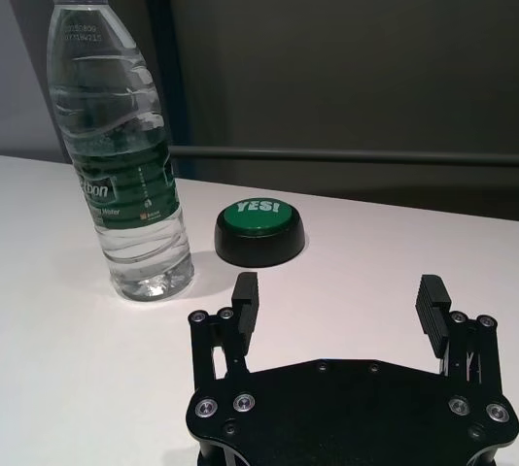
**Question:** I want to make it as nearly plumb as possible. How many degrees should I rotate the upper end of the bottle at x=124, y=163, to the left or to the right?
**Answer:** turn it right by 1 degree

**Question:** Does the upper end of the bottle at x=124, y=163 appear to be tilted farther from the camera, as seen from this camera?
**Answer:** no

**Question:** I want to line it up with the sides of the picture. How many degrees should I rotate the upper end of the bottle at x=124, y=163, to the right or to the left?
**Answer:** turn it right by 15 degrees

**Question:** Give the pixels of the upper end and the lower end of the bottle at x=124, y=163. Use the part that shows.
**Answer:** x=79, y=0 and x=161, y=298

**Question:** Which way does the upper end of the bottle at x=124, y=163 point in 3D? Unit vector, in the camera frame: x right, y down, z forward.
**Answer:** x=-0.08, y=-0.87, z=-0.49

